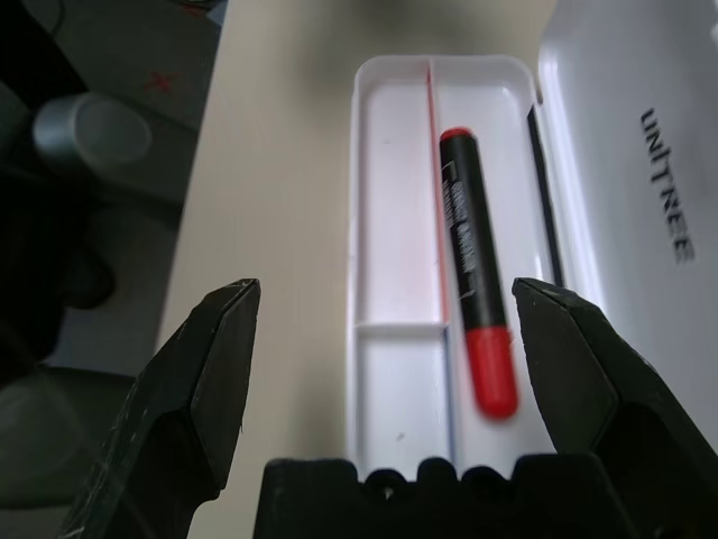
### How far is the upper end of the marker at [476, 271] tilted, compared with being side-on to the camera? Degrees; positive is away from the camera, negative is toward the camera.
20

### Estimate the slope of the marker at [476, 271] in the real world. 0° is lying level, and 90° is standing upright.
1°

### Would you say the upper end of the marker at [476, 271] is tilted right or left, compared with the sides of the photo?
left

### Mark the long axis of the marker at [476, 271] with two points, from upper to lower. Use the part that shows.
[453, 128] and [498, 418]

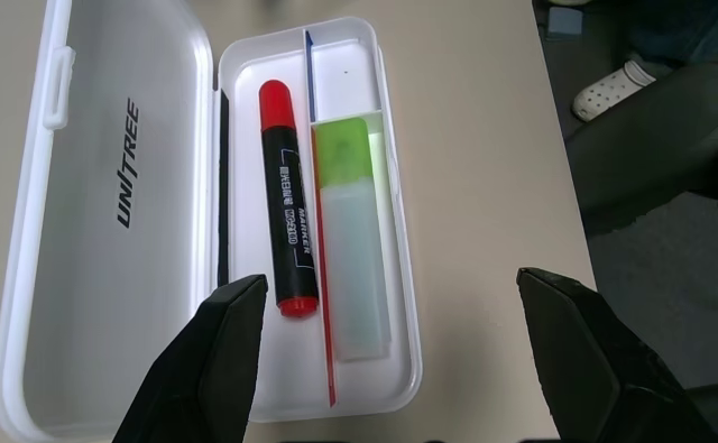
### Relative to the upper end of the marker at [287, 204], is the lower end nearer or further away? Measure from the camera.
nearer

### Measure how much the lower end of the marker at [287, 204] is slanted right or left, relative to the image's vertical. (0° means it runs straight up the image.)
right by 7°

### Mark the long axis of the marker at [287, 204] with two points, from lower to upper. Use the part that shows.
[300, 317] and [273, 81]

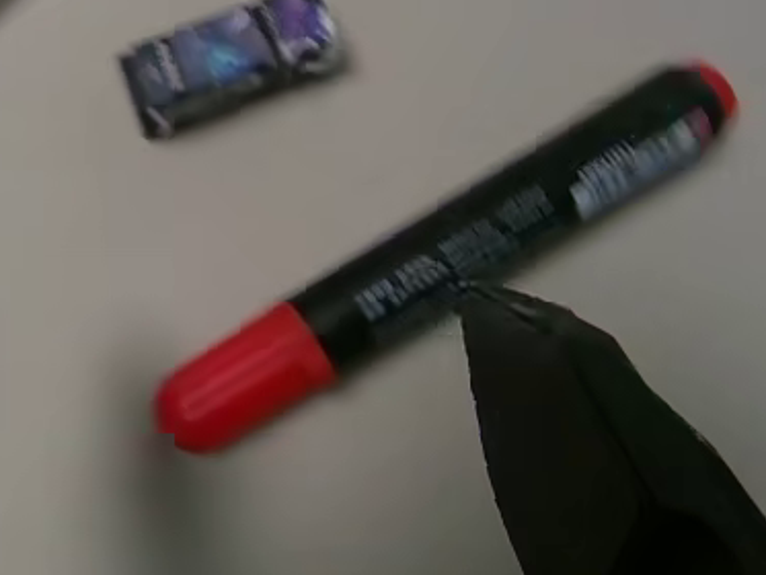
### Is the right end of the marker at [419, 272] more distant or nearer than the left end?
more distant

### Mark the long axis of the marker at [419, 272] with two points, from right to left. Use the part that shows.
[728, 83] and [161, 428]

